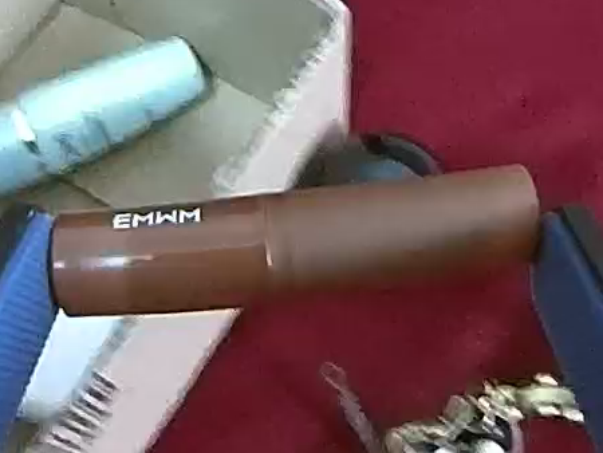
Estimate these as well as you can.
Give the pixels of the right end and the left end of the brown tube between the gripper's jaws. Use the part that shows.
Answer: (539,209) and (51,269)
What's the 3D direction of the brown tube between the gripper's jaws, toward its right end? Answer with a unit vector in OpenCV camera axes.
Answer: x=0.99, y=-0.13, z=0.03
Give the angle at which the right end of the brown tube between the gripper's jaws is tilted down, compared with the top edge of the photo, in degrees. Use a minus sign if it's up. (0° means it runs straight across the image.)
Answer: -7
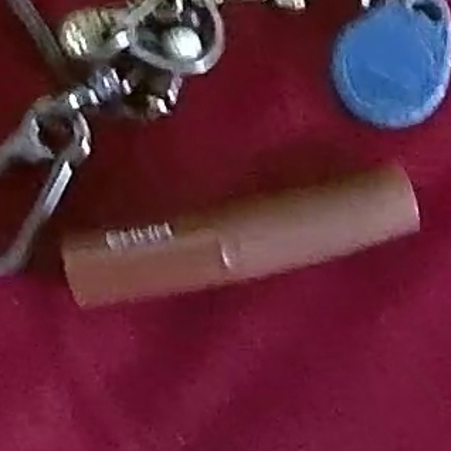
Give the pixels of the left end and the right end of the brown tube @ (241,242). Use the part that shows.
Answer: (65,273) and (414,196)
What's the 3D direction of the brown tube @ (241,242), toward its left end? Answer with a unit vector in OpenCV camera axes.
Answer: x=-0.97, y=0.23, z=-0.04
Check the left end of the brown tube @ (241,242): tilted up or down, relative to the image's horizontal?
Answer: Down
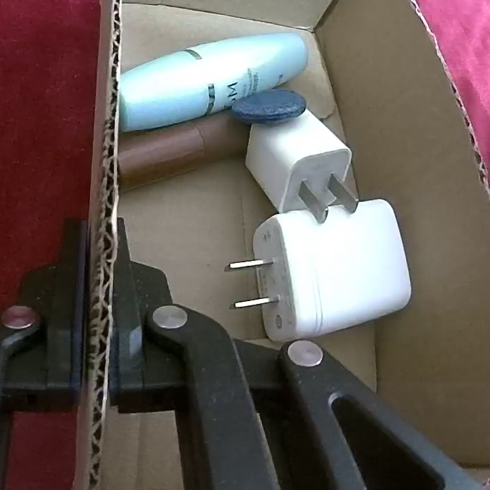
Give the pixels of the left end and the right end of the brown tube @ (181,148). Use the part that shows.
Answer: (114,169) and (248,126)
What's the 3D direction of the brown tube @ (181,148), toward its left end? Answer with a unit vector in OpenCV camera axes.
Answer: x=-0.85, y=0.34, z=-0.40
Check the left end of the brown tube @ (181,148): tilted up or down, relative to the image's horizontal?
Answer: Down
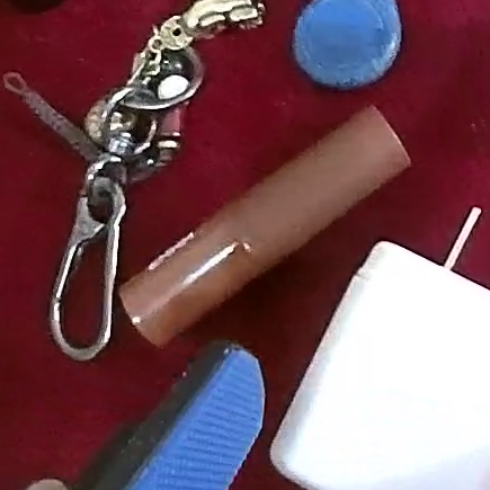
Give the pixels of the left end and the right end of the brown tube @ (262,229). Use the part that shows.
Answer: (132,327) and (396,134)
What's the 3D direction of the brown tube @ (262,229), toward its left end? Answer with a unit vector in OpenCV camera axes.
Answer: x=-0.81, y=0.58, z=0.14
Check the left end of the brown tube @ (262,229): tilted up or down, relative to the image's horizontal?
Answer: Down
